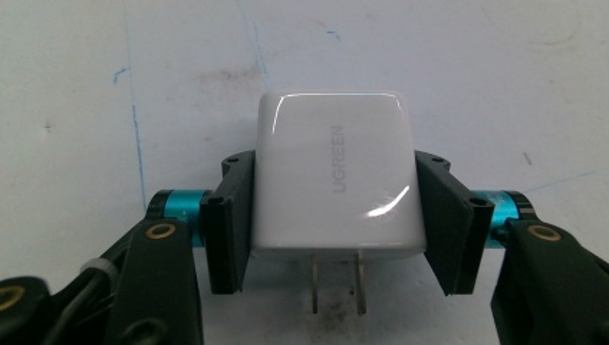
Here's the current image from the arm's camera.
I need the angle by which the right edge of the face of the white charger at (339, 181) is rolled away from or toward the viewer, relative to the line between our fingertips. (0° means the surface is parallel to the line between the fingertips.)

1° away

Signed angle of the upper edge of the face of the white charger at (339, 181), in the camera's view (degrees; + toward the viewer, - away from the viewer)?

-22

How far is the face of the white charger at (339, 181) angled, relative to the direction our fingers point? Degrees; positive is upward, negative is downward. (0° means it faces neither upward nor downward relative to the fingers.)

41

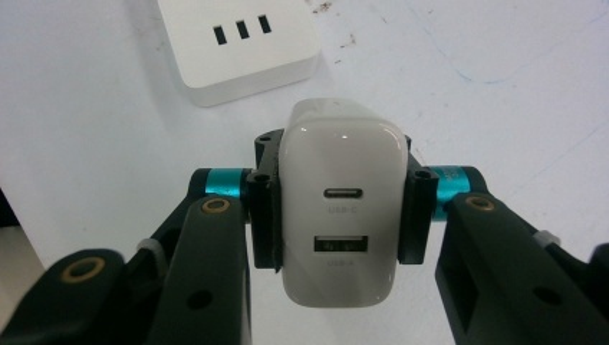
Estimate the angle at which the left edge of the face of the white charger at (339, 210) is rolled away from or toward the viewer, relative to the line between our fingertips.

2° away

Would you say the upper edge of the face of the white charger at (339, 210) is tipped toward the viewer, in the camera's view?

yep

